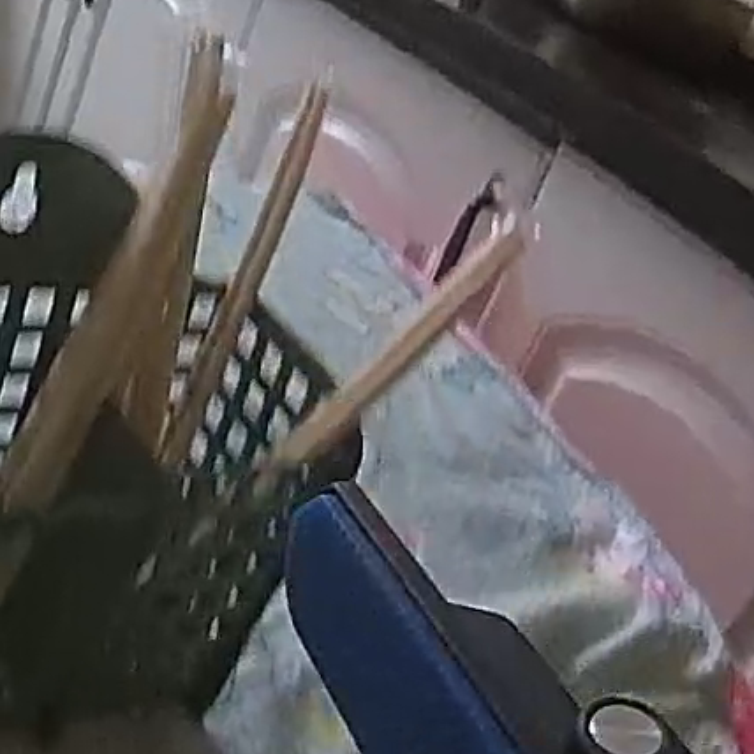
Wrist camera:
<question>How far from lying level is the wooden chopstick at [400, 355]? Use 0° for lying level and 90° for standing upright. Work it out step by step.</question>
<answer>Ends: upper [524, 223]; lower [269, 480]
Axis, lower to upper (right, down, forward): [0.72, -0.68, -0.13]
Up: [0.42, -0.81, -0.42]
Result: 65°</answer>
